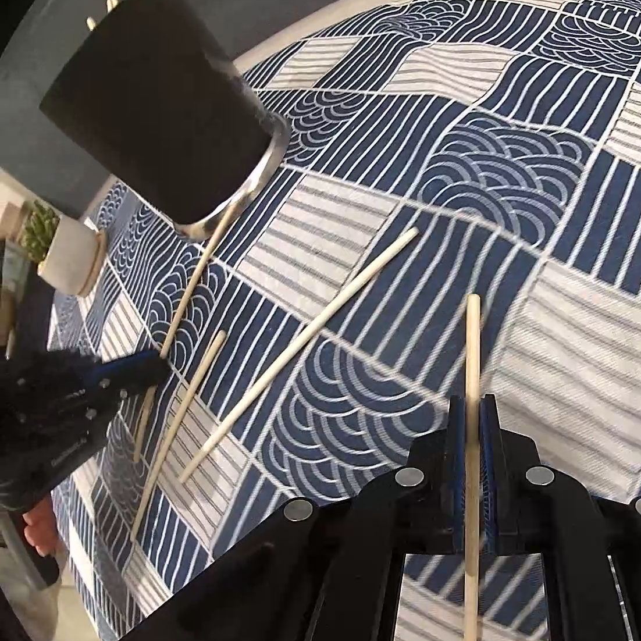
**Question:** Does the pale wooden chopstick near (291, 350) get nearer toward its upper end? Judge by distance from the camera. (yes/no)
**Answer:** Yes

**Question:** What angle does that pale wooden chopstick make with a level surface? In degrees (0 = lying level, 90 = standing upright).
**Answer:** 0 degrees

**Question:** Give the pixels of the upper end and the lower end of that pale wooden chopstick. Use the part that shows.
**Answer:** (416, 228) and (182, 482)

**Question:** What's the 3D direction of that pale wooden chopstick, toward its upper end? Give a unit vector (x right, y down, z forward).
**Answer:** (0.70, -0.69, -0.20)

